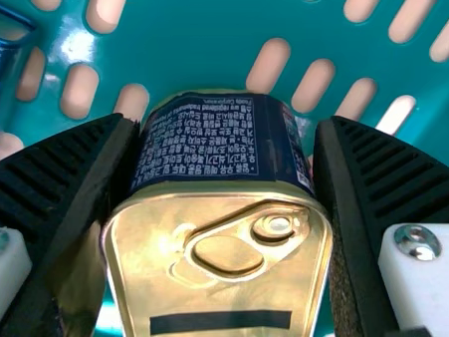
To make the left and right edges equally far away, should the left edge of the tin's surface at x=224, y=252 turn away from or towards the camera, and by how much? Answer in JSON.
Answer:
{"turn": "away", "degrees": 1}
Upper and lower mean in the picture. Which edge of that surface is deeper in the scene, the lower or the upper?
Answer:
Lower.
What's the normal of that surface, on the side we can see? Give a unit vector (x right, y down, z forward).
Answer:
x=0.01, y=0.57, z=-0.82
